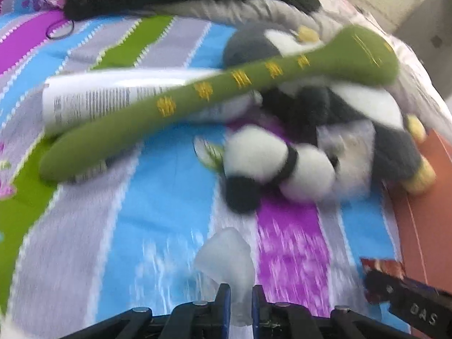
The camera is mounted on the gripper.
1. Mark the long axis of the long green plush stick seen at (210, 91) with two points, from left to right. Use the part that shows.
(40, 175) and (395, 51)
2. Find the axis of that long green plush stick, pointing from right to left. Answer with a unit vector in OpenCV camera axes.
[-0.87, 0.41, -0.29]
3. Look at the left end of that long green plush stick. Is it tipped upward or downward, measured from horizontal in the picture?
down
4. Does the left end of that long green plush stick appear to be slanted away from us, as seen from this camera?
no
